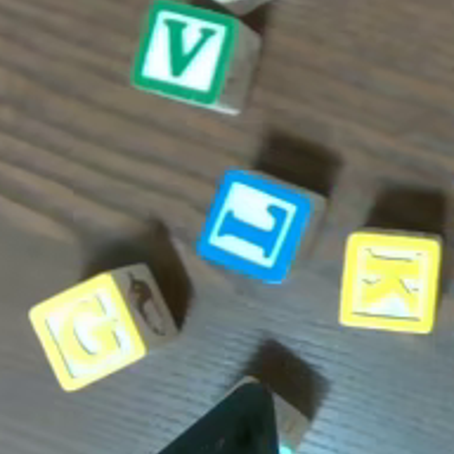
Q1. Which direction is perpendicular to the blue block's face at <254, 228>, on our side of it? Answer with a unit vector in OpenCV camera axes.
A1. [-0.29, 0.03, -0.96]

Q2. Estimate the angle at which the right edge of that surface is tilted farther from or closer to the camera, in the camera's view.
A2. 15° closer to the camera.

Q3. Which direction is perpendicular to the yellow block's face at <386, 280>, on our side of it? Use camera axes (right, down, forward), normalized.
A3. [-0.28, 0.06, -0.96]

